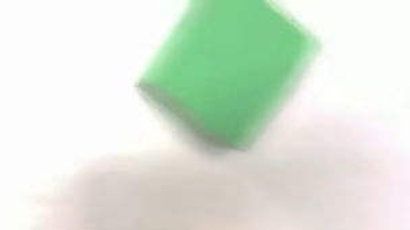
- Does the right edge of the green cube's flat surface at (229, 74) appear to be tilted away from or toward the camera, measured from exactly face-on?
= away
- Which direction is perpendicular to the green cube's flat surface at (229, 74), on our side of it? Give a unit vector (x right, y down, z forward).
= (0.23, 0.03, -0.97)
